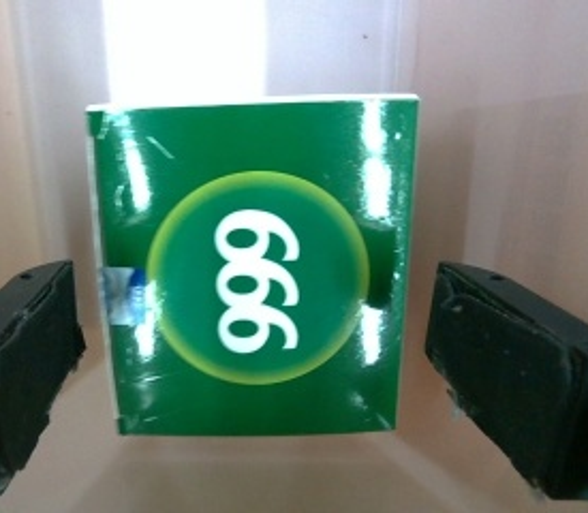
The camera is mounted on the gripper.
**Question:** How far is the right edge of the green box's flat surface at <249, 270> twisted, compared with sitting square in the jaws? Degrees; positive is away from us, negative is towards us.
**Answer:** -2

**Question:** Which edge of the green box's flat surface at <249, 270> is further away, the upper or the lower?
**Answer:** Lower

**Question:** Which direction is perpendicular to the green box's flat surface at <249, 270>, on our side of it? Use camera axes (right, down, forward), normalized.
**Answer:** (0.14, 0.24, -0.96)

